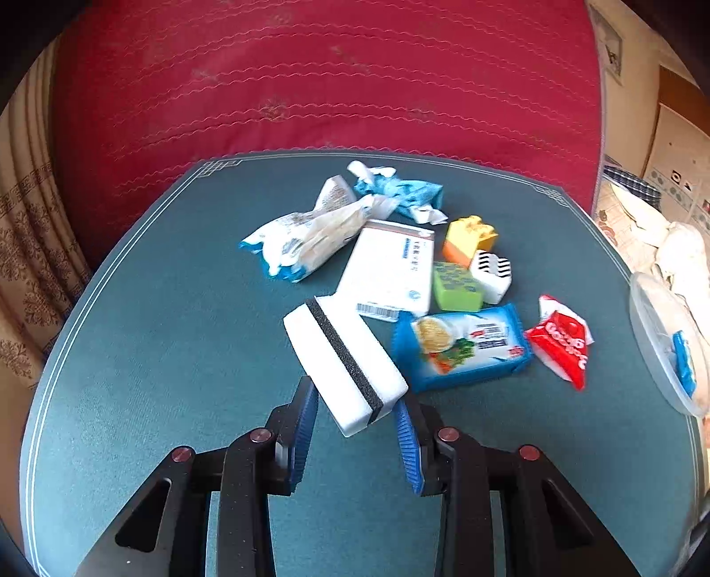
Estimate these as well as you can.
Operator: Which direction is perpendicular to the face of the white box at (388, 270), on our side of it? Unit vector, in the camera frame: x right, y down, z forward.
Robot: x=0.02, y=-0.68, z=-0.73
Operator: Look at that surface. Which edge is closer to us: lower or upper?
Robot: lower
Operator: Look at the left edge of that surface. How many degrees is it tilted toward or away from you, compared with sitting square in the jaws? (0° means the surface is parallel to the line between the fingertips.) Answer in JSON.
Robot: {"direction": "toward", "degrees": 1}
